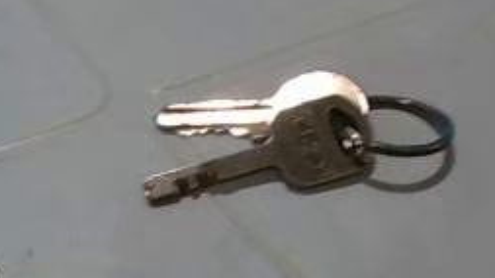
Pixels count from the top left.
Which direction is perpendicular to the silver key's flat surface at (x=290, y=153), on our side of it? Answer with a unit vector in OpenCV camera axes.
(0.01, -0.52, -0.85)
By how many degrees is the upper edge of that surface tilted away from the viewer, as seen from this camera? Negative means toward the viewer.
31
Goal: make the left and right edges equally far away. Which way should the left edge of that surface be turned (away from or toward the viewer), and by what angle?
turn it away from the viewer by 4 degrees
